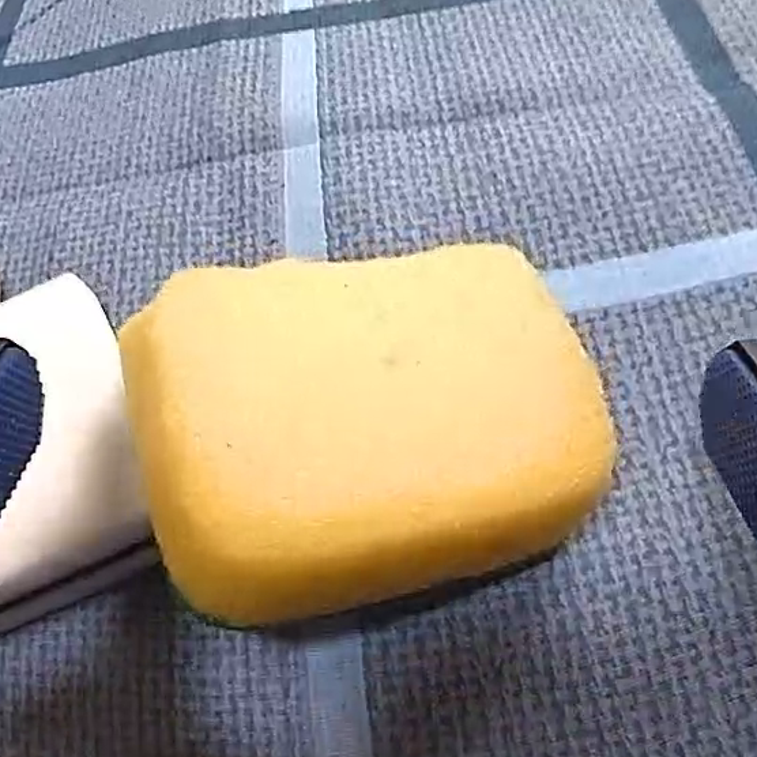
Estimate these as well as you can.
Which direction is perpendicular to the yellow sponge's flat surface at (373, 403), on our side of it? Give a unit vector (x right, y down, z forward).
x=0.04, y=-0.55, z=-0.83

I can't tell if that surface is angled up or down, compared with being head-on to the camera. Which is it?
Up

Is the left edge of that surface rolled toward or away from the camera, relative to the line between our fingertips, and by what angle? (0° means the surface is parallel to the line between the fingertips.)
1 deg toward the camera

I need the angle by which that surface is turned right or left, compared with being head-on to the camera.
2 deg right

